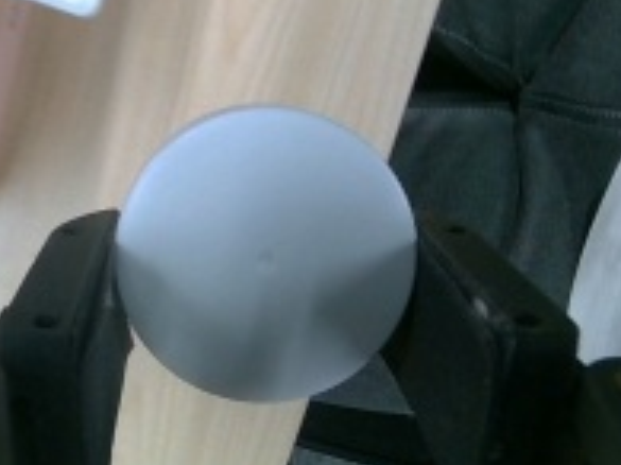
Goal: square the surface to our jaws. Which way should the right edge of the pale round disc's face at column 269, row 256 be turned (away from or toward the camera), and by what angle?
Turn it 1° away from the camera.
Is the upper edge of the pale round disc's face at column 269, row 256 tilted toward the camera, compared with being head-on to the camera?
Yes.
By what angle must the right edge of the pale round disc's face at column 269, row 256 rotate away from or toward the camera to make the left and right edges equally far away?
Turn it 6° toward the camera.
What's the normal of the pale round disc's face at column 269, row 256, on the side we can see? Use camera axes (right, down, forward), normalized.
x=0.15, y=0.17, z=-0.97
